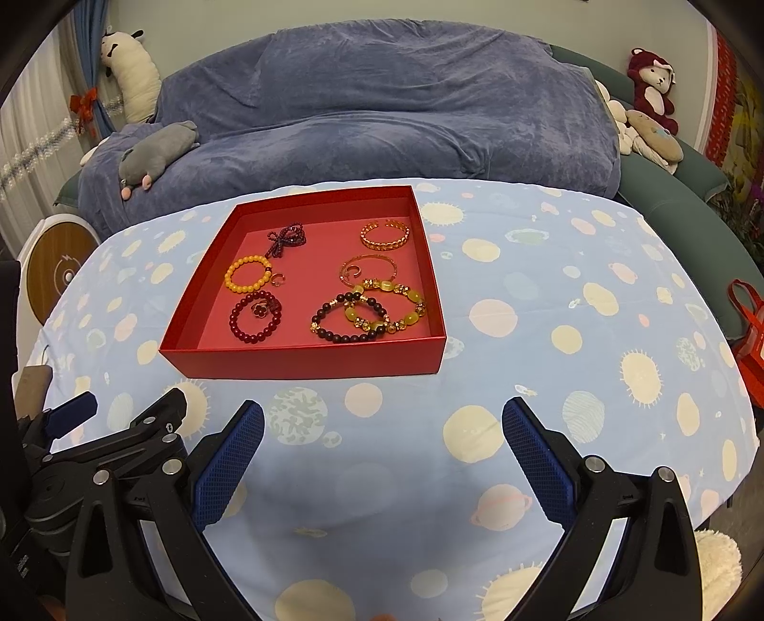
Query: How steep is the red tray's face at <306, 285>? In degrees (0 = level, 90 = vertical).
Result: 0°
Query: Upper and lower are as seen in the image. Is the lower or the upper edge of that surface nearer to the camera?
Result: the lower edge
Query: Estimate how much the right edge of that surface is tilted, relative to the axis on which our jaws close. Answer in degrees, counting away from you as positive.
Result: -3
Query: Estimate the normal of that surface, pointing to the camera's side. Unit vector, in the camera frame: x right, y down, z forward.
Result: [-0.05, -0.65, -0.76]
